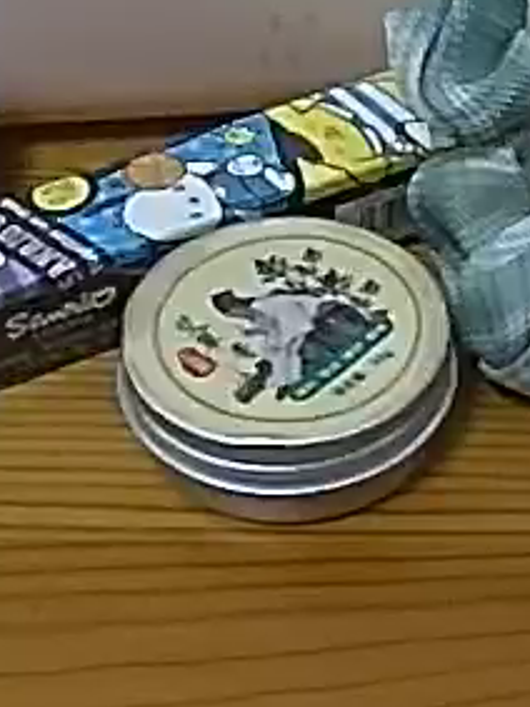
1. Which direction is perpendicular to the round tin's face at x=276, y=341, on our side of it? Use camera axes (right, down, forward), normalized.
(-0.06, -0.69, -0.72)
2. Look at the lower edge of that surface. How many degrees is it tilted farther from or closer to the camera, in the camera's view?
44° closer to the camera
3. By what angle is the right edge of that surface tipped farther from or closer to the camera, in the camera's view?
5° closer to the camera
